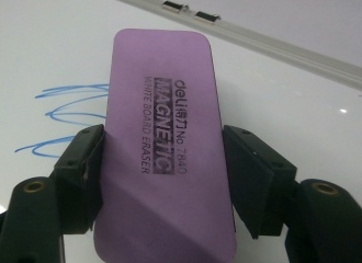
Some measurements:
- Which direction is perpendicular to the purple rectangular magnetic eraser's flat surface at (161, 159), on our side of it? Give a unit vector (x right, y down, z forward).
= x=0.10, y=-0.34, z=-0.94
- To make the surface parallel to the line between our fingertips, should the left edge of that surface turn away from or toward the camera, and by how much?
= turn it 4 degrees toward the camera
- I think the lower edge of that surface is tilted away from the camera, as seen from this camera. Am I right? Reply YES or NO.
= NO
